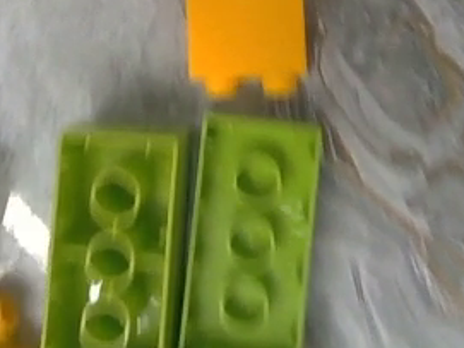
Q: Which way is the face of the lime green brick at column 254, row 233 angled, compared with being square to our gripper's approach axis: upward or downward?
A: Upward
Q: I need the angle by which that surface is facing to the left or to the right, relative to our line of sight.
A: 8 degrees to the left
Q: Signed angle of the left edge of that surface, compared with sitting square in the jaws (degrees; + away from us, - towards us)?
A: 9
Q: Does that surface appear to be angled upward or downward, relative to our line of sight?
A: Downward
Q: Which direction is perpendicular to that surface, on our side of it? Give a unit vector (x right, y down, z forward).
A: x=-0.17, y=0.21, z=-0.96
